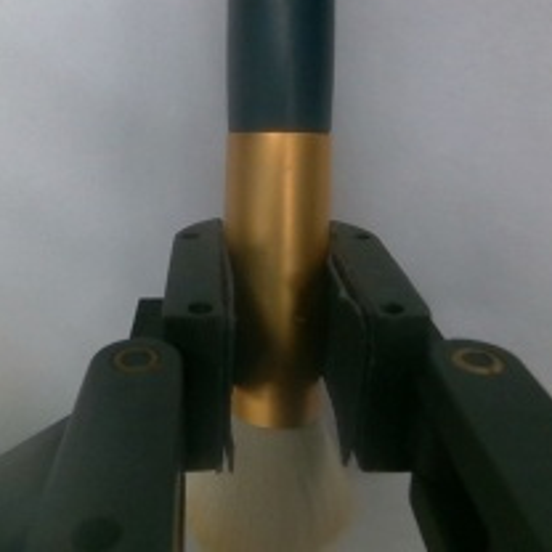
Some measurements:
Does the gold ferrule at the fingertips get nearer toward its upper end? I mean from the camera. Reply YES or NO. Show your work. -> Ends: upper column 279, row 133; lower column 277, row 426
Axis, lower to upper (right, down, forward): (0.01, -0.96, -0.28)
Result: YES
